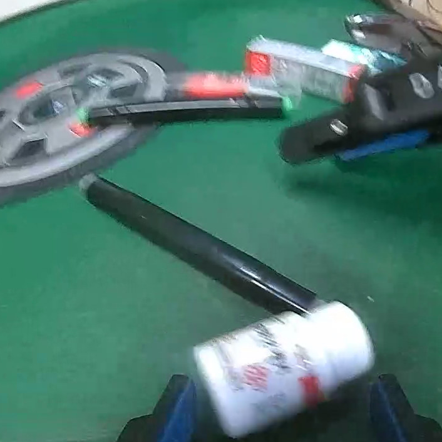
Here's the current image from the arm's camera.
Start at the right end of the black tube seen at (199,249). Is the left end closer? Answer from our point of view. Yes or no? no
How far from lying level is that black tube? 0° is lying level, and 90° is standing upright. 0 degrees
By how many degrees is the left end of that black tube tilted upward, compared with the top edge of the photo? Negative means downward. 30
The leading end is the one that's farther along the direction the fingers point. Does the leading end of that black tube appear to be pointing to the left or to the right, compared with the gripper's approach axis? left
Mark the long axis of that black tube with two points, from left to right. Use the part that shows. (83,183) and (315,316)
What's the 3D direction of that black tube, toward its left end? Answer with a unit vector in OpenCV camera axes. [-0.80, -0.42, 0.42]
